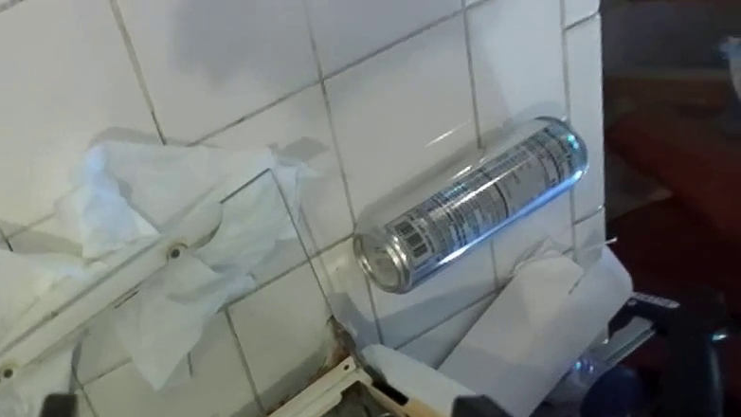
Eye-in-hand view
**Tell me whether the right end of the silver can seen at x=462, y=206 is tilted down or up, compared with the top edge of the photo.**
Up

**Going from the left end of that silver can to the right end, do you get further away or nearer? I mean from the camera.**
Further away

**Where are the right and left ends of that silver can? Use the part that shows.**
x=578, y=135 and x=362, y=267

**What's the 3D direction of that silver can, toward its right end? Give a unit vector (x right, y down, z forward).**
[0.77, -0.47, 0.44]

